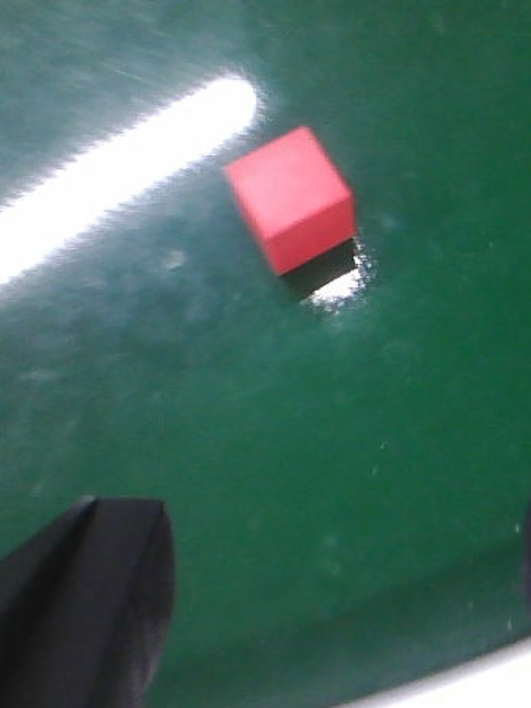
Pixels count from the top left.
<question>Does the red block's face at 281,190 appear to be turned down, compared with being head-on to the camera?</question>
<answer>No.</answer>
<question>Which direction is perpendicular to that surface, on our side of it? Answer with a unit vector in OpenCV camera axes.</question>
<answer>(-0.15, -0.28, -0.95)</answer>
